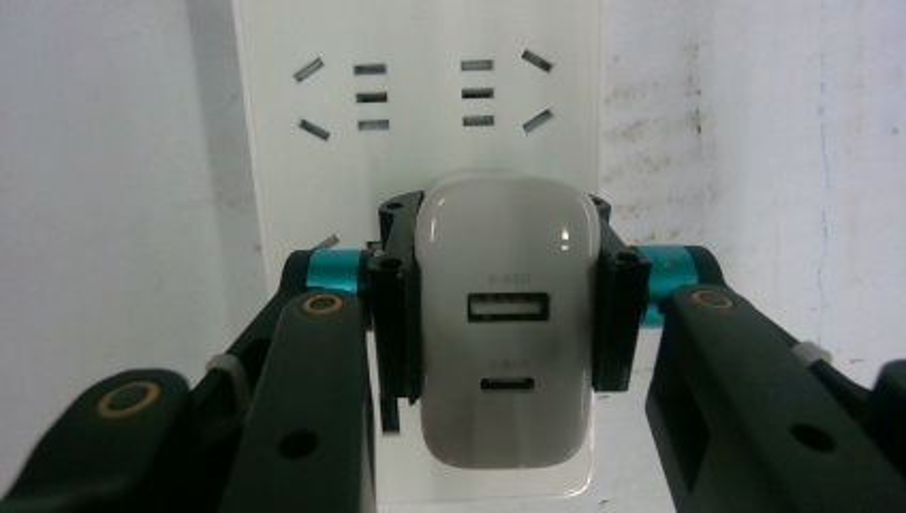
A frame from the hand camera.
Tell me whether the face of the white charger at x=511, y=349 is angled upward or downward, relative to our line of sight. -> down
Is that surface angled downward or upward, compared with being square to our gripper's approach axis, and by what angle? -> 7° up
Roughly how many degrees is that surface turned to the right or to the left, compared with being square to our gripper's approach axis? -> 1° left
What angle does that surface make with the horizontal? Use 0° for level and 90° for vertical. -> 1°
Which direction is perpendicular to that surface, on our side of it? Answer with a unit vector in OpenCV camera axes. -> [0.00, 0.20, -0.98]
